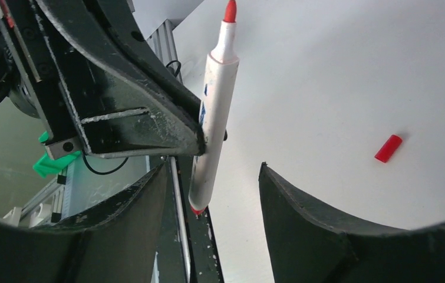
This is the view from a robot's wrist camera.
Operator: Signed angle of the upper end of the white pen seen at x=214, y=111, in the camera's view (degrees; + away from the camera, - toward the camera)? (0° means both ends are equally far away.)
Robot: -32
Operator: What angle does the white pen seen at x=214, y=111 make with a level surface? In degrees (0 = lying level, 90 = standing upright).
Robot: 36°
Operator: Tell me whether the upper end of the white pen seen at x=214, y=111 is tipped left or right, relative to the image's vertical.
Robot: Right
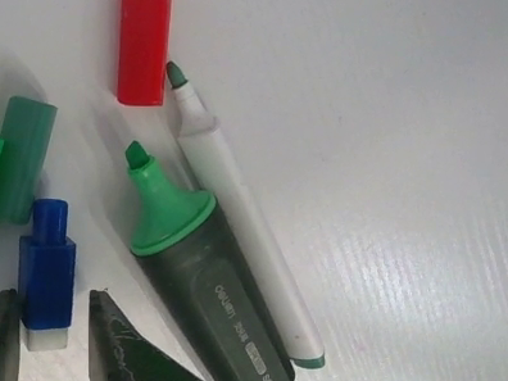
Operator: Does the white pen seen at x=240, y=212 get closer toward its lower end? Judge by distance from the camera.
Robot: No
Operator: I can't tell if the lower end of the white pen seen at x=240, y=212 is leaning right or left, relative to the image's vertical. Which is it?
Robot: Right
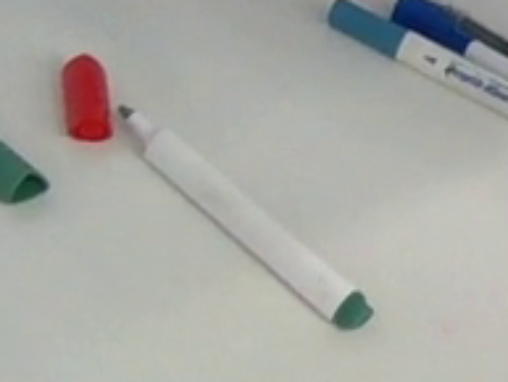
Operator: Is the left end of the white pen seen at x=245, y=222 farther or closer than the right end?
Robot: Farther
